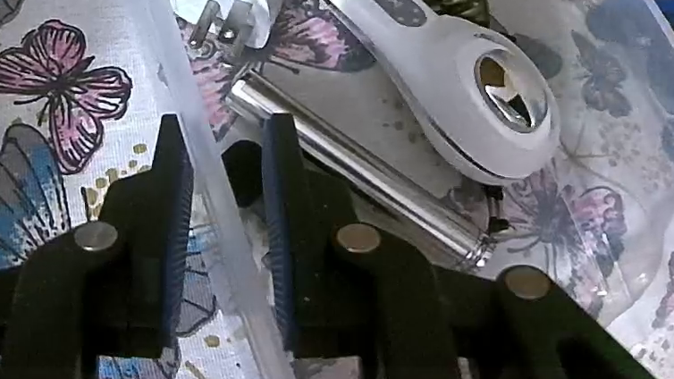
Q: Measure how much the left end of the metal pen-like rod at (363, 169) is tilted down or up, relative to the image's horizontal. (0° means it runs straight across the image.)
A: 36° up
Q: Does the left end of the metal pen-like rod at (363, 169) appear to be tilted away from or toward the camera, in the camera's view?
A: Toward the camera
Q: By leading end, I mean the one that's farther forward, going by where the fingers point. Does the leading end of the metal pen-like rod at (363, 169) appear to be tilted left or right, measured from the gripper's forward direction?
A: Left
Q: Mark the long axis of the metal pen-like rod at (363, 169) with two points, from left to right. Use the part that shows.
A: (239, 77) and (487, 257)
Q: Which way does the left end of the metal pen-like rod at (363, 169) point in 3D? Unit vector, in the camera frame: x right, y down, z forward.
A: x=-0.79, y=-0.59, z=-0.18
